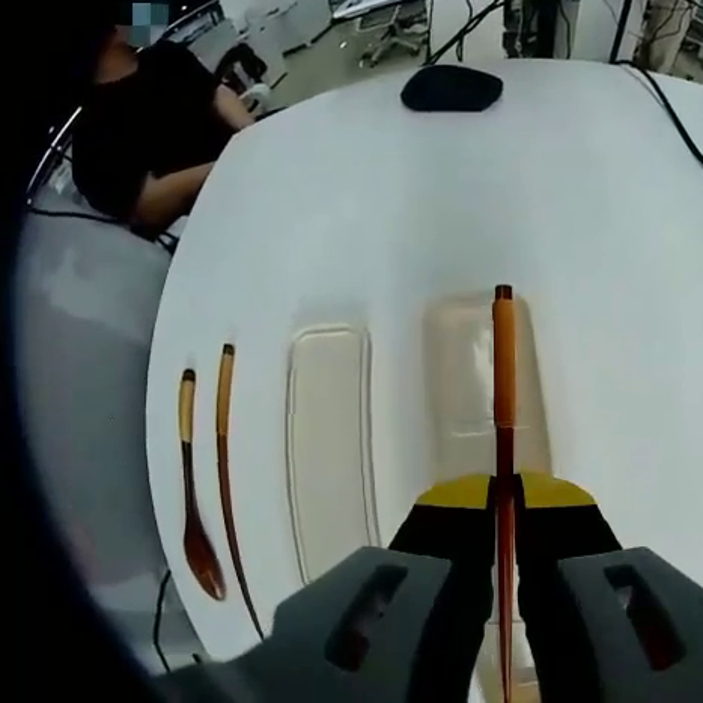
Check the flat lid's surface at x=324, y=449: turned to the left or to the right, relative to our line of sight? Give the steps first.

Normal (right, down, forward): (-0.42, -0.28, -0.86)
Result: To the left

